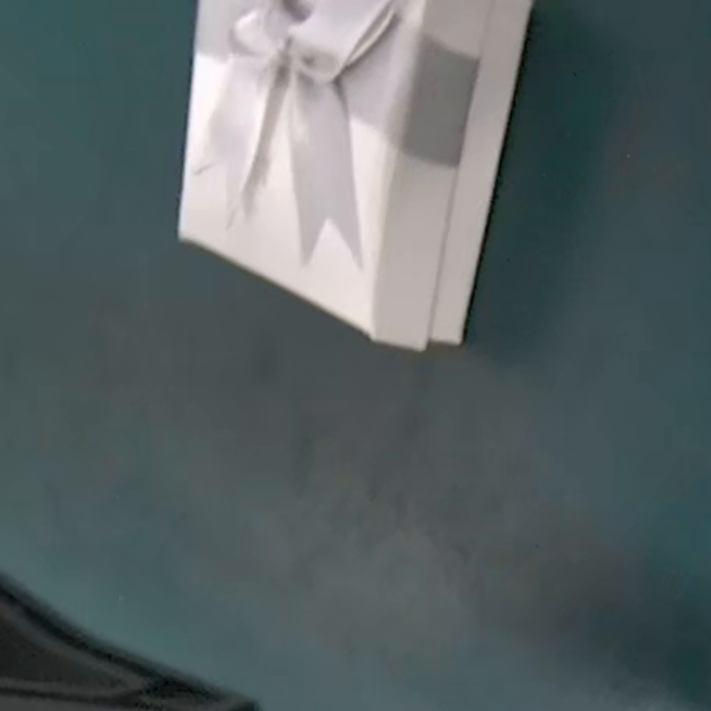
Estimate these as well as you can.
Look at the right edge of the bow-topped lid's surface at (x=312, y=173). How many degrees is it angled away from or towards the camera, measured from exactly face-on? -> 48° towards
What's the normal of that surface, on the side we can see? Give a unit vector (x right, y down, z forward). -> x=-0.72, y=-0.03, z=-0.70
